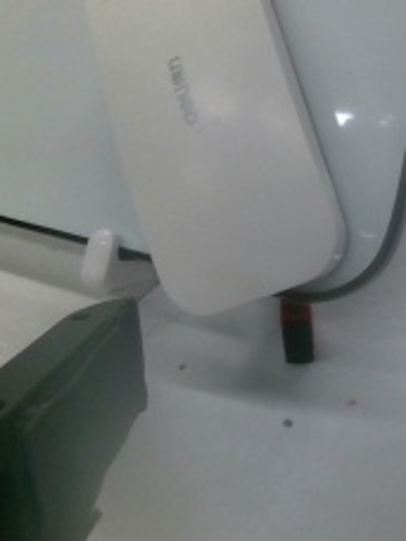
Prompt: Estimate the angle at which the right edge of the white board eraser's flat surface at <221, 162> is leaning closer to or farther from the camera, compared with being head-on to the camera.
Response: closer by 25 deg

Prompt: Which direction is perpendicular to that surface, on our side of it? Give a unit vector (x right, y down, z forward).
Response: x=-0.45, y=0.00, z=-0.89

